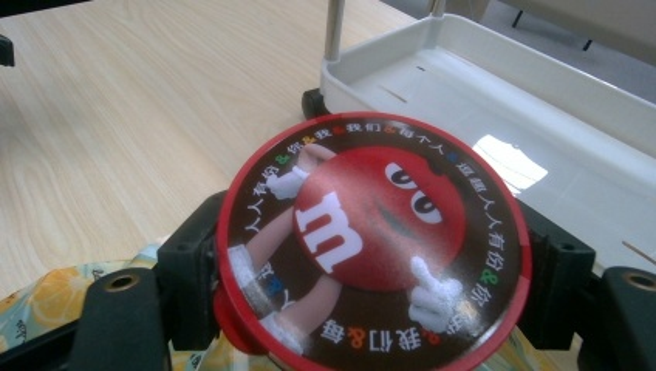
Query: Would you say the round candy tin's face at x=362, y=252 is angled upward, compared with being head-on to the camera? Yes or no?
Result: yes
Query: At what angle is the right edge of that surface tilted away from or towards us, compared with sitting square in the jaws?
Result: away from us by 1°
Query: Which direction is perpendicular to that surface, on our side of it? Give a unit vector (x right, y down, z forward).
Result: x=0.03, y=-0.55, z=-0.83
